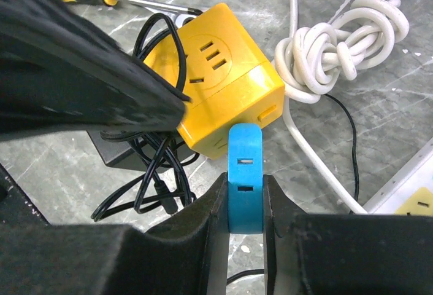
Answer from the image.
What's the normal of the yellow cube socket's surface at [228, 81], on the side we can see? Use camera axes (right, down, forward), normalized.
(-0.24, -0.17, -0.96)
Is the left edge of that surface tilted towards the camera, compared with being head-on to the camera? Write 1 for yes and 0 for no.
0
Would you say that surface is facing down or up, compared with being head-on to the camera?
up
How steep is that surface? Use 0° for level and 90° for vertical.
8 deg
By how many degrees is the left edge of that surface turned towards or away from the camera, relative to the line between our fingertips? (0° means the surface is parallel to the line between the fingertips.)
4 deg away
